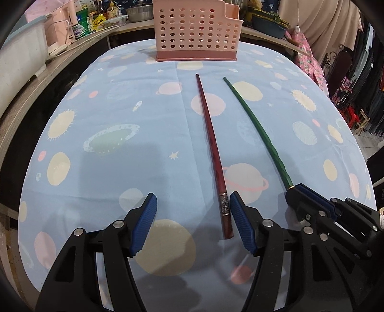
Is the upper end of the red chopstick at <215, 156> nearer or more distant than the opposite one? more distant
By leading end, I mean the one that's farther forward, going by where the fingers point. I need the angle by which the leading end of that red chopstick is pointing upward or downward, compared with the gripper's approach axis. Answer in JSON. {"direction": "up", "degrees": 44}
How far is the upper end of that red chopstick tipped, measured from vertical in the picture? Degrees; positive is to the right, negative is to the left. -11
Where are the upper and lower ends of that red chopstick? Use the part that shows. <196, 73> and <229, 238>
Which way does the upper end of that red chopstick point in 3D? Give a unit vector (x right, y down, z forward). x=-0.09, y=-0.86, z=0.50
